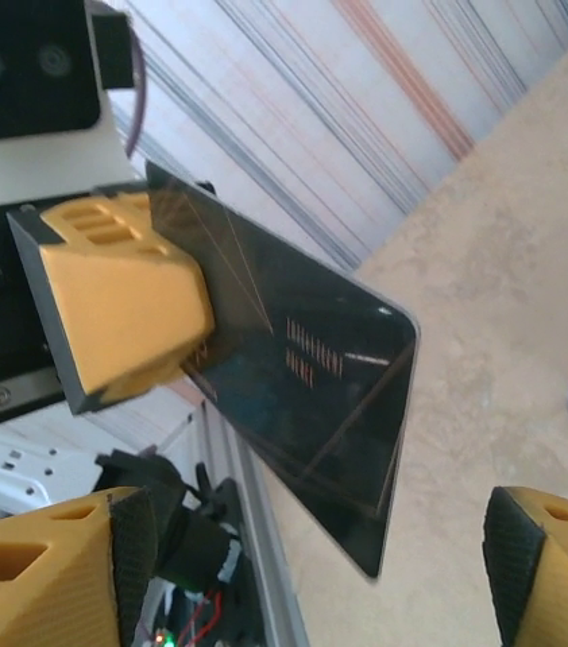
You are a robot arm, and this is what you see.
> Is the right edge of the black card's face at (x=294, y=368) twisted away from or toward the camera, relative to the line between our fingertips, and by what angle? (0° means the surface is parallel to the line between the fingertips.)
51 deg toward the camera
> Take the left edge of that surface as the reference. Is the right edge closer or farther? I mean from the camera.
Closer
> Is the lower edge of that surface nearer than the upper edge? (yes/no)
No
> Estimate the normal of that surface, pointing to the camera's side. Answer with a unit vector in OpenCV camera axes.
x=-0.81, y=0.29, z=-0.51
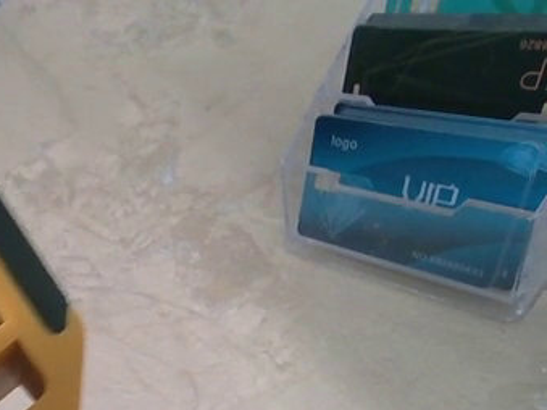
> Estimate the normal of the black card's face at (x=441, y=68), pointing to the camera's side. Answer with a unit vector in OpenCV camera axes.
x=-0.55, y=-0.02, z=-0.84
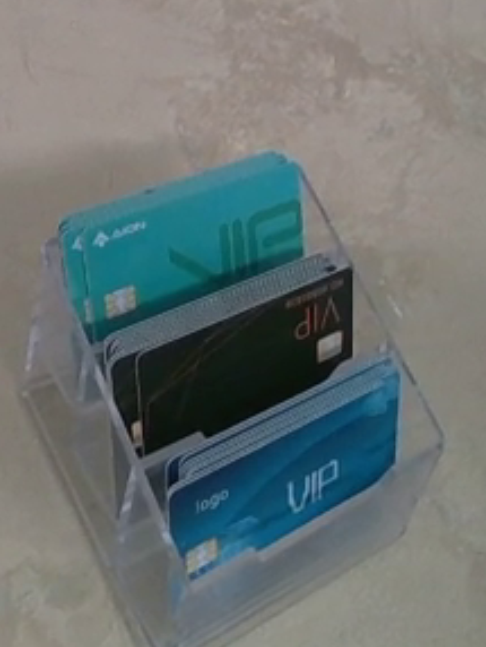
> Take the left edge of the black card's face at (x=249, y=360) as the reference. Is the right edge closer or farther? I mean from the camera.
Farther
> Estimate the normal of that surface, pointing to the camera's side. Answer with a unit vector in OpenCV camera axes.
x=0.66, y=0.32, z=-0.68
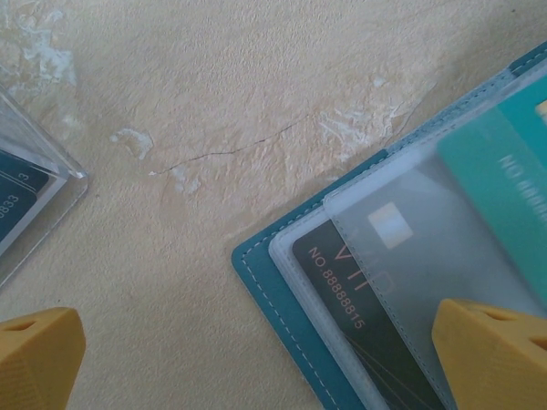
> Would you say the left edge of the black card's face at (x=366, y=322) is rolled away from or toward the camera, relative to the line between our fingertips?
Away from the camera
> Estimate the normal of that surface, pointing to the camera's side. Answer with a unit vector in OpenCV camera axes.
x=-0.18, y=0.04, z=-0.98
